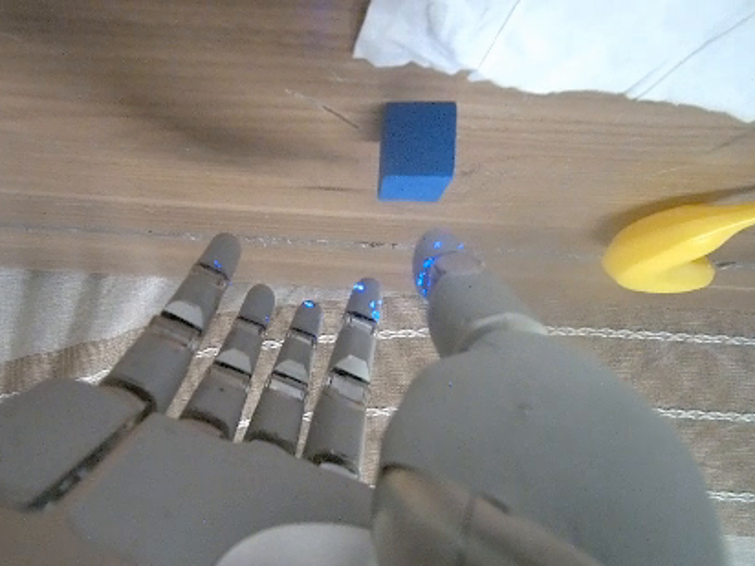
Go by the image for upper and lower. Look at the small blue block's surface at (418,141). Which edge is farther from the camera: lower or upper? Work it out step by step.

Normal (right, down, forward): [-0.01, -0.23, -0.97]
Result: the upper edge

